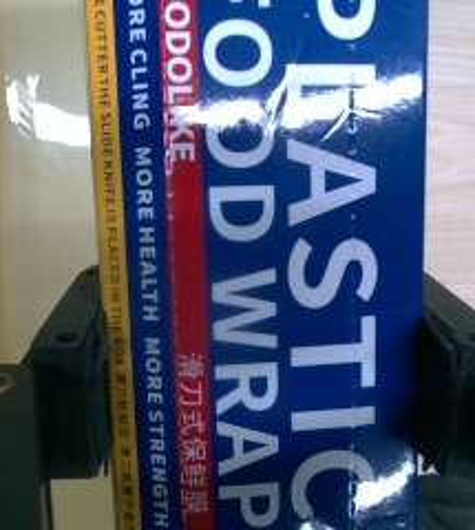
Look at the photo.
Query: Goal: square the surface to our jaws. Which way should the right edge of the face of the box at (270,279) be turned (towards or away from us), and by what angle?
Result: turn it 4 degrees towards us
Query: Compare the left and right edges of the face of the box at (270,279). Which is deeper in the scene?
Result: right
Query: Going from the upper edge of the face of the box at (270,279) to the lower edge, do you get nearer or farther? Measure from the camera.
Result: farther
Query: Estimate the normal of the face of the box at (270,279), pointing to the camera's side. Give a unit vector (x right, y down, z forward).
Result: x=0.14, y=0.14, z=-0.98
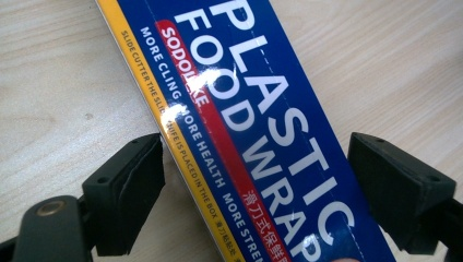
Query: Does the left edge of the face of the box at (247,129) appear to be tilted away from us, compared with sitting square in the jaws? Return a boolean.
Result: false
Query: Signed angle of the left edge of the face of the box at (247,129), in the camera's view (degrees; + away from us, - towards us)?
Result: -17
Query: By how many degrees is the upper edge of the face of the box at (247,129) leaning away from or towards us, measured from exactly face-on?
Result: 7 degrees away
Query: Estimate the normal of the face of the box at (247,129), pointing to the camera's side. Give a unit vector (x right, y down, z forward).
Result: x=0.23, y=-0.11, z=-0.97
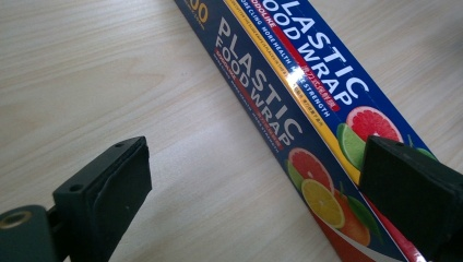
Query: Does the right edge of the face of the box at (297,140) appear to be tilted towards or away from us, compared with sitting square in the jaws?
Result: towards
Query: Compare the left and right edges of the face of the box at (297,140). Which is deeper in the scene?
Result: left
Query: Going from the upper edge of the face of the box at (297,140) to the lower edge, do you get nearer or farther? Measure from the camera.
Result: farther
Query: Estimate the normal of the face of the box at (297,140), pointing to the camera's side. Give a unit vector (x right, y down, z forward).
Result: x=-0.83, y=0.41, z=-0.39
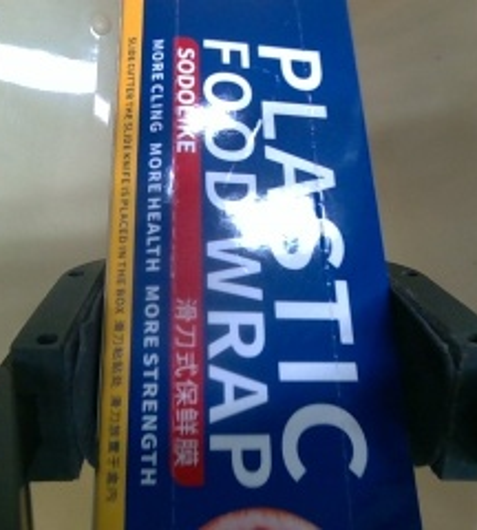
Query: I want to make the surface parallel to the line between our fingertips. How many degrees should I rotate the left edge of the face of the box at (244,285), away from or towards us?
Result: turn it 6 degrees away from us
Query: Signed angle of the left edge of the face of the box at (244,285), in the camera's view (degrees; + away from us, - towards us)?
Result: -12
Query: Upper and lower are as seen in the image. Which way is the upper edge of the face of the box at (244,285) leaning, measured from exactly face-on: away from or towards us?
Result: away
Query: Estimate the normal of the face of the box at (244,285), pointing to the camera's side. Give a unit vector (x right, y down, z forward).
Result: x=0.19, y=-0.30, z=-0.93
